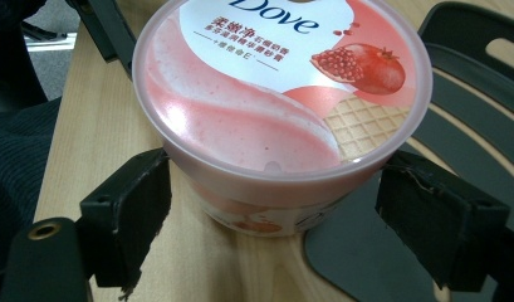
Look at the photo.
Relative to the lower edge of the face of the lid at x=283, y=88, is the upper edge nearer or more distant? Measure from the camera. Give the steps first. Normal (right, down, forward): x=0.04, y=-0.43, z=-0.90
Result: more distant
